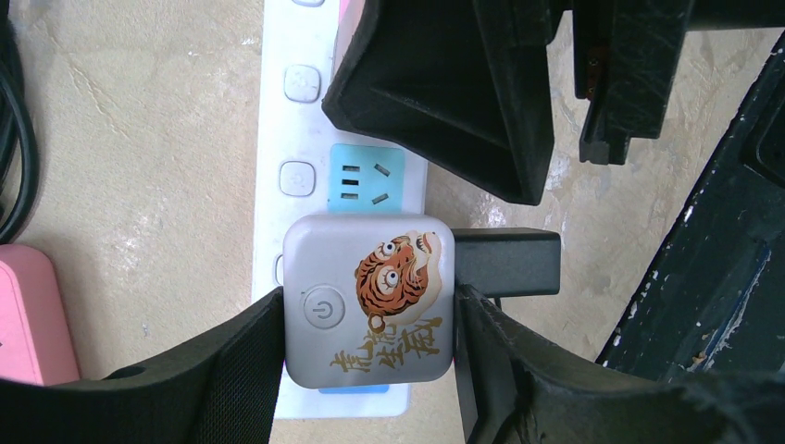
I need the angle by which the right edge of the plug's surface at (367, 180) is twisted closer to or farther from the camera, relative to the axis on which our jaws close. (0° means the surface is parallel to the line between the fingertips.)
7 deg farther.
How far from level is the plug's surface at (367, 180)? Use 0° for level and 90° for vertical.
2 deg.
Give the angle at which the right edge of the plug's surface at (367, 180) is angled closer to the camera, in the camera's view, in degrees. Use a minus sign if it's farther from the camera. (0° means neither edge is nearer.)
-4
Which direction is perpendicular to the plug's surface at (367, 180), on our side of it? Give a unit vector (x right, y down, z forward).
x=0.13, y=0.04, z=-0.99
